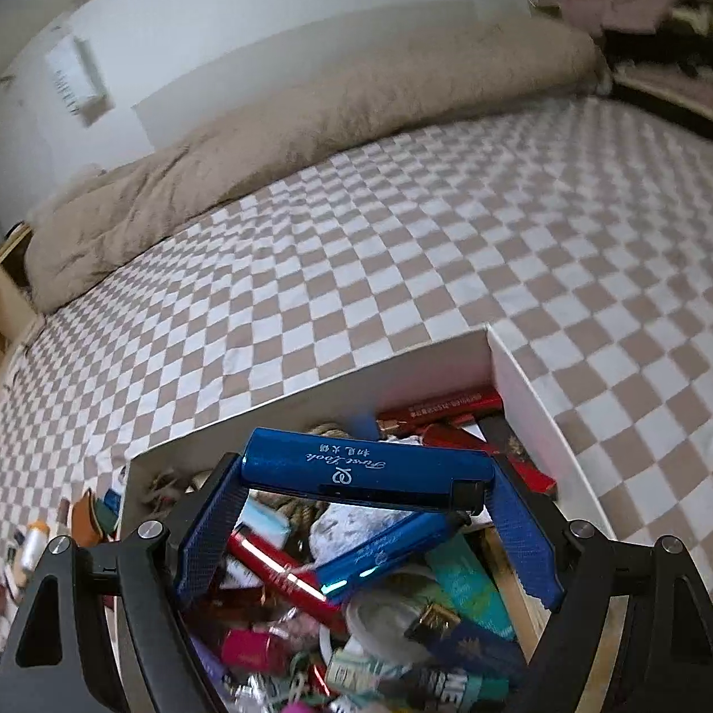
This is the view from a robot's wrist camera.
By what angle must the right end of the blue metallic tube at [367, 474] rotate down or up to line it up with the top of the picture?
Turn it 8 degrees up

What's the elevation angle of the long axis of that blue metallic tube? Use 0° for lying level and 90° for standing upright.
19 degrees

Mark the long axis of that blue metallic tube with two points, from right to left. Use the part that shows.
[493, 486] and [242, 452]

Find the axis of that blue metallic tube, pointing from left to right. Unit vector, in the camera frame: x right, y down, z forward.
(0.99, 0.13, -0.08)

